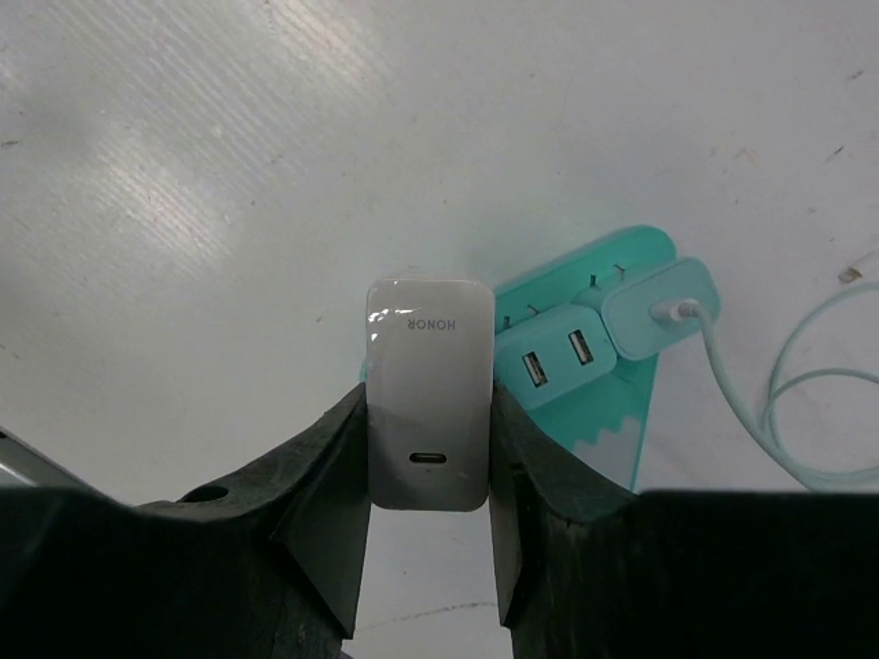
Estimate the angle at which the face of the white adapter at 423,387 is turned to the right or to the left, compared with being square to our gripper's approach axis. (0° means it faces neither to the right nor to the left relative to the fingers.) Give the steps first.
Normal (right, down, forward): [-0.03, 0.14, -0.99]
Fingers: [0.02, -0.77, 0.64]
Result: 0°

